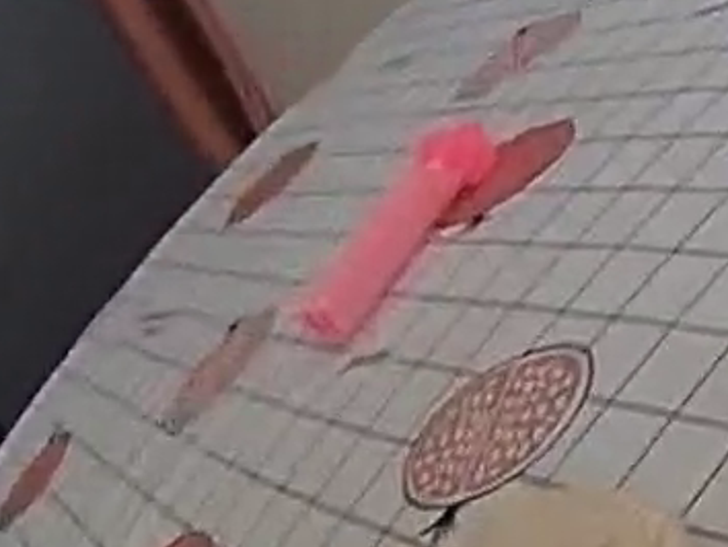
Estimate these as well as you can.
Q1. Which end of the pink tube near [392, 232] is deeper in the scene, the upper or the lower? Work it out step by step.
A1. Ends: lower [311, 344]; upper [478, 125]
Axis, upper to lower (right, down, forward): [-0.56, 0.72, -0.41]
Result: The upper end.

